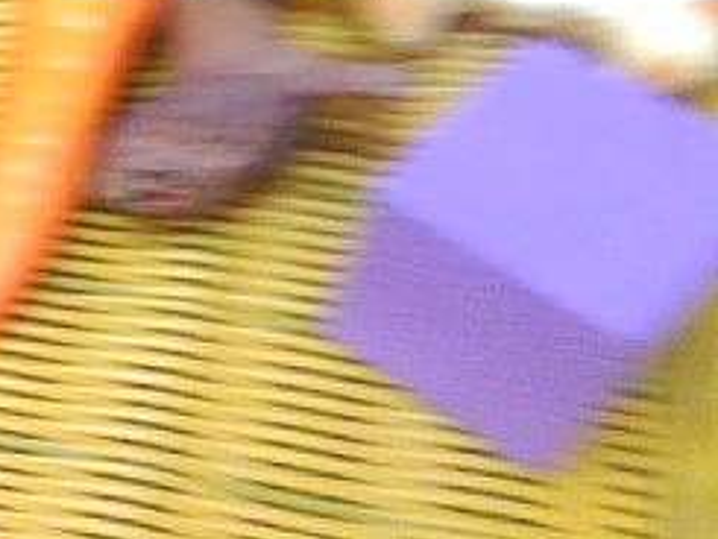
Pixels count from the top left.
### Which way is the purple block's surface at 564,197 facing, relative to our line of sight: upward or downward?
upward

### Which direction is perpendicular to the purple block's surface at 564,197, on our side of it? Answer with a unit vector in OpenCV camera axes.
x=0.22, y=-0.54, z=-0.81

